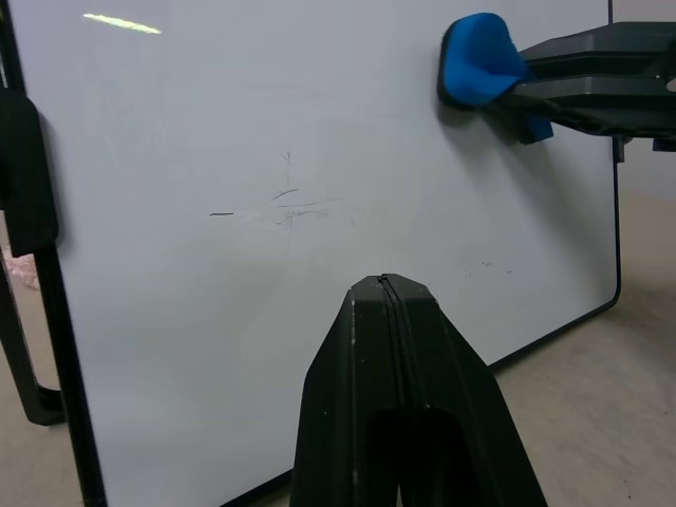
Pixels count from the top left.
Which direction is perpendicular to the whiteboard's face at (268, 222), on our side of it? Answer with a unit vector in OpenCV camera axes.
x=0.51, y=0.02, z=-0.86

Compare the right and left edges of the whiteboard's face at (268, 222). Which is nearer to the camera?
Left

